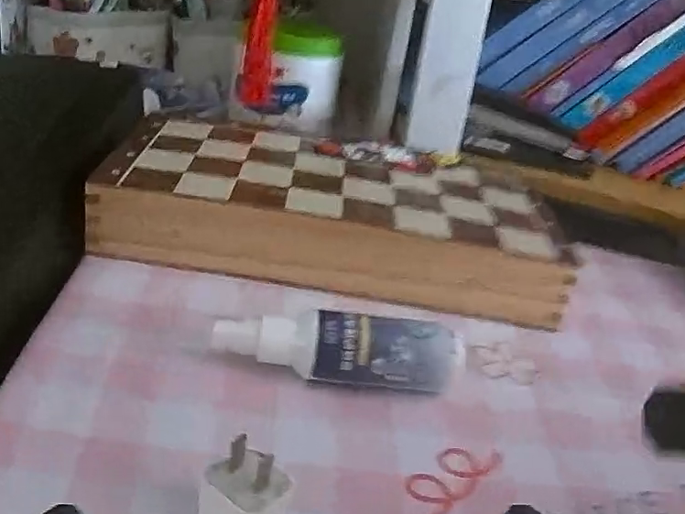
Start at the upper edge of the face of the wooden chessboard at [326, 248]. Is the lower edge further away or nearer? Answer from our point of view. further away
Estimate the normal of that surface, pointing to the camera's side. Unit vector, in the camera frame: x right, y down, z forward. [0.00, 0.35, -0.94]
